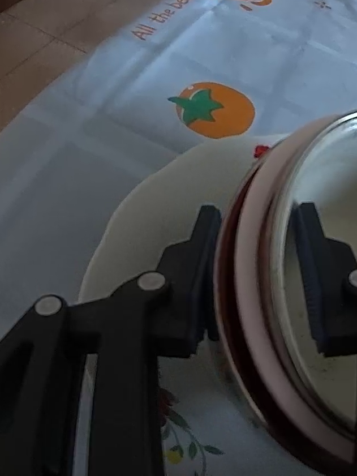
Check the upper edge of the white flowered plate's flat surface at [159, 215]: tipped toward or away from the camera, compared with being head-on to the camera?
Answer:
away
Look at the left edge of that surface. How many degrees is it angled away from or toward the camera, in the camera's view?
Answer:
7° toward
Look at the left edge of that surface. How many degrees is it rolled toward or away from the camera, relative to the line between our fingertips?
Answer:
20° toward
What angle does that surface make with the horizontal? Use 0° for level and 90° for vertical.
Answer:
8°
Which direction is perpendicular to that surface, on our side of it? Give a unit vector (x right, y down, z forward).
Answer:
[0.16, -0.30, -0.94]
